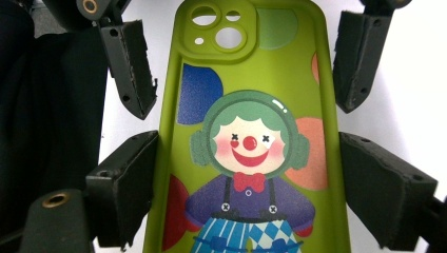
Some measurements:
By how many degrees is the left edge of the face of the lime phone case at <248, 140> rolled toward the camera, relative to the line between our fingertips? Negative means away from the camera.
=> -1
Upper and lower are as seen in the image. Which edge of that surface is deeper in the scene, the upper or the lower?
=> upper
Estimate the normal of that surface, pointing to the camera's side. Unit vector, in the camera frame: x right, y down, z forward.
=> [0.00, -0.32, -0.95]
